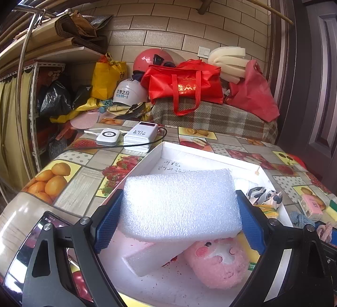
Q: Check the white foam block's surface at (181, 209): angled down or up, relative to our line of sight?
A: Up
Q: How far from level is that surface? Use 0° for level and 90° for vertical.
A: 26 degrees
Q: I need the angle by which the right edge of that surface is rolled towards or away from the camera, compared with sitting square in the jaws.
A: Towards the camera by 2 degrees
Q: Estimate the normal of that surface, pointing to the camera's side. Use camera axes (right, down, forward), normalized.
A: [-0.08, -0.66, -0.75]
